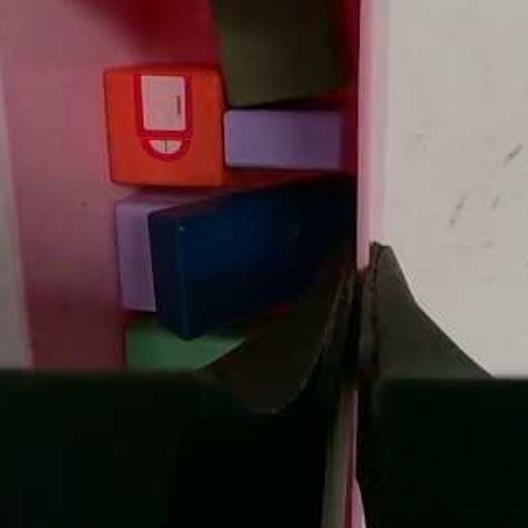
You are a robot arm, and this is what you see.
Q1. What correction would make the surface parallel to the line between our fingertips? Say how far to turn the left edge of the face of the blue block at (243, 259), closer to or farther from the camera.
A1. Turn it farther from the camera by 37 degrees

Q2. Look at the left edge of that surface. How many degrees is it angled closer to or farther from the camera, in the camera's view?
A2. Closer to the camera by 25 degrees

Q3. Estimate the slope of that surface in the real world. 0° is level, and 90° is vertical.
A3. 1 degree

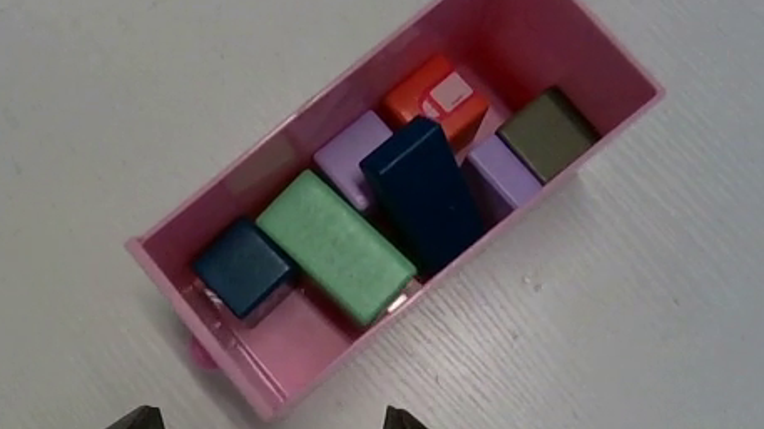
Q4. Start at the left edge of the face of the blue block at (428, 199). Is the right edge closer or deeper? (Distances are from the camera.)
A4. Deeper

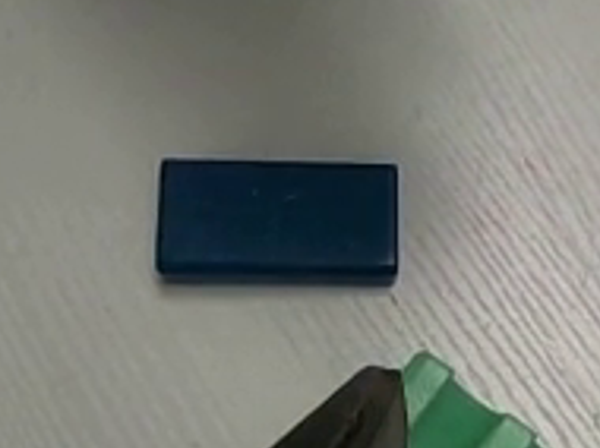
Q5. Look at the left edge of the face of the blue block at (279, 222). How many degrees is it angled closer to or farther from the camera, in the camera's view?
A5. Farther from the camera by 4 degrees

